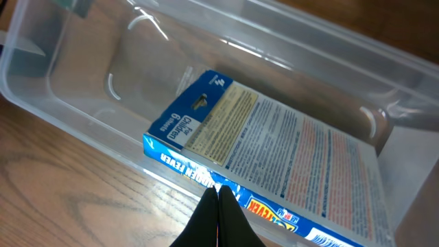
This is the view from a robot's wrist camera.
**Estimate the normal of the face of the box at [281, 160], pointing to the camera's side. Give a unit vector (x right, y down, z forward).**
(0.23, -0.67, -0.71)

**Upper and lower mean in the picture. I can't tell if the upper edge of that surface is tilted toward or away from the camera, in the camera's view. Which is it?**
away

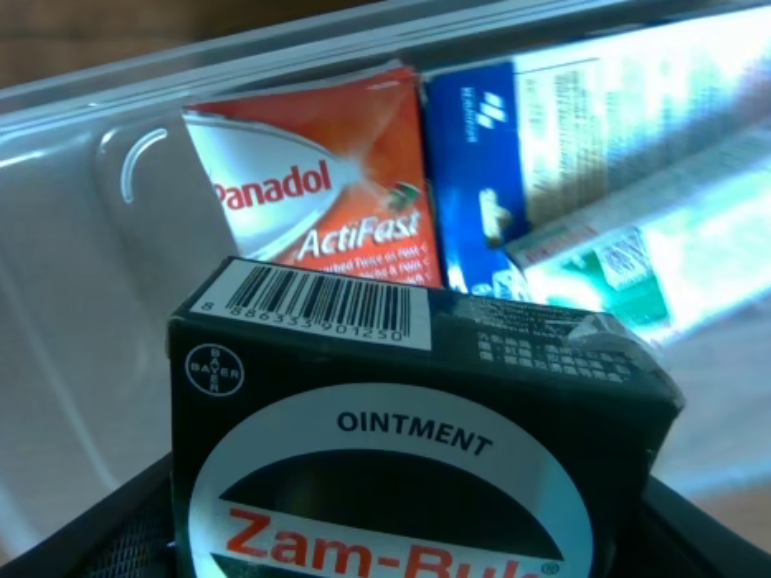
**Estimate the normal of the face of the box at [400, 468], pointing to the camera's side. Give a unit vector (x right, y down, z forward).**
(-0.07, 0.35, -0.94)

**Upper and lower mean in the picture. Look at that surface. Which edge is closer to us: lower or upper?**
upper

